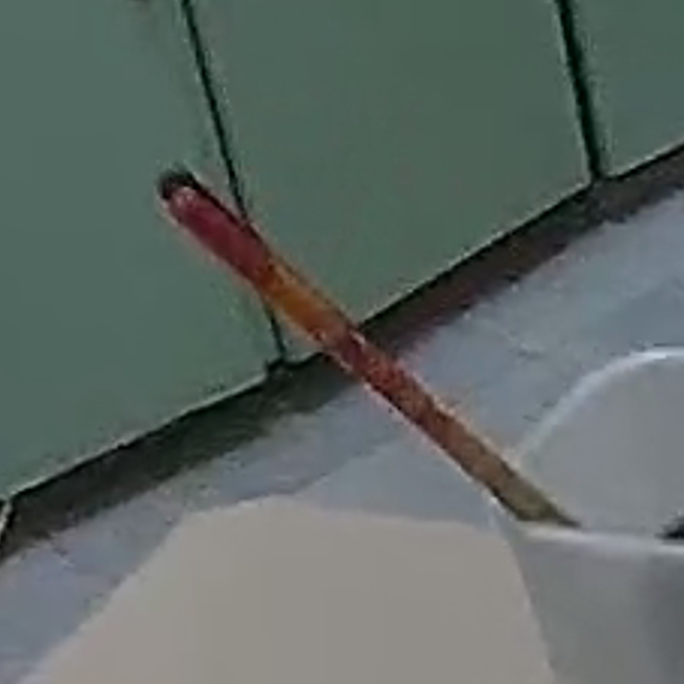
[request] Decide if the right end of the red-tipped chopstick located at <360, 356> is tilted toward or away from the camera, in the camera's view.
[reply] Away
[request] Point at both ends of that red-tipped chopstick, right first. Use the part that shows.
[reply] <562, 532> and <162, 177>
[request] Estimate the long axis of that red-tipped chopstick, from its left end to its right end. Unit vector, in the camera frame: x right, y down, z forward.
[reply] [0.67, 0.59, 0.45]
